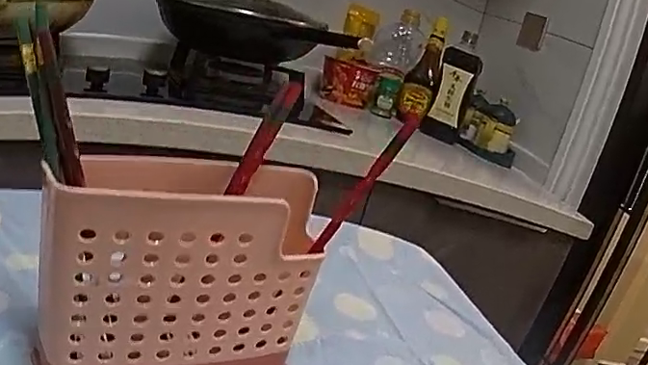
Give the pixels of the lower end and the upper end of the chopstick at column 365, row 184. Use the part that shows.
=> column 310, row 255 and column 419, row 115
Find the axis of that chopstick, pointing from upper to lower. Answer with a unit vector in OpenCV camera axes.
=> (-0.60, 0.79, -0.10)
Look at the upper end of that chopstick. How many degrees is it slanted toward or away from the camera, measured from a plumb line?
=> 23 degrees away
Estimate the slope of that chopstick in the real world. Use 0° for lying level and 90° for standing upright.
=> 61 degrees
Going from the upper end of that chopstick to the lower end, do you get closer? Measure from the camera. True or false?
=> true
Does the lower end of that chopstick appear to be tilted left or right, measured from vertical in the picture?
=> left
